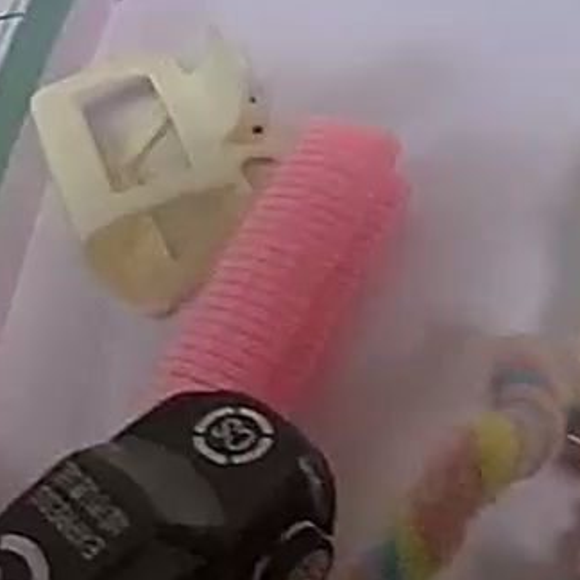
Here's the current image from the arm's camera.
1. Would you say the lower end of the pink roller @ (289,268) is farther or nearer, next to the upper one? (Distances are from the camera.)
nearer
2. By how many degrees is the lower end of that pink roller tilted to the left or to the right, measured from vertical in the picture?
30 degrees to the left
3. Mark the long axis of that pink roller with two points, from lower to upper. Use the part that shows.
(208,414) and (376,126)
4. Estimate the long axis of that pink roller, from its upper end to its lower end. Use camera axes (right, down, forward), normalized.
(-0.47, 0.82, -0.32)
